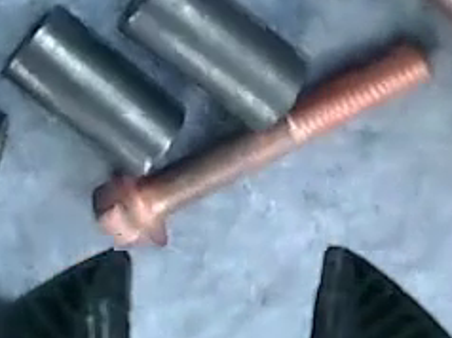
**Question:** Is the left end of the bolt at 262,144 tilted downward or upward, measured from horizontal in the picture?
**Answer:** down

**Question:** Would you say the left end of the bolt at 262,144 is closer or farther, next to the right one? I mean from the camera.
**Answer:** farther

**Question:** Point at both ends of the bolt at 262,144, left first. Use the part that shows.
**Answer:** 103,230 and 425,56

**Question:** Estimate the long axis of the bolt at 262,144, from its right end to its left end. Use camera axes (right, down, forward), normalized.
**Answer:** (-0.86, 0.46, 0.23)

